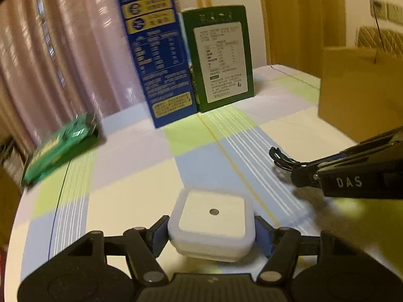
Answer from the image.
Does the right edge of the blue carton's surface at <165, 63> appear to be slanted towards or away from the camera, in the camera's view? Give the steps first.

Normal (right, down, forward): x=0.40, y=0.49, z=-0.77
Result: away from the camera

